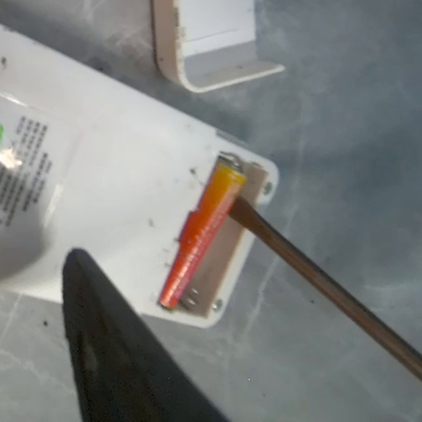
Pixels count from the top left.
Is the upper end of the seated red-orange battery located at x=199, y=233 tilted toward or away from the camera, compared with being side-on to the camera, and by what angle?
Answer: 6° toward the camera
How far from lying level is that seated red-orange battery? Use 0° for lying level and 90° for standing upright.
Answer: 1°
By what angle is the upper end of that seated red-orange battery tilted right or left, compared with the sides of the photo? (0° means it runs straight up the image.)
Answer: 26° right
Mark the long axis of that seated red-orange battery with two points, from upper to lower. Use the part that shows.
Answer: x=234, y=161 and x=163, y=306
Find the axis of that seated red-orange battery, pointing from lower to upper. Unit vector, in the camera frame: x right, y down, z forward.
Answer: [0.48, -0.88, -0.05]
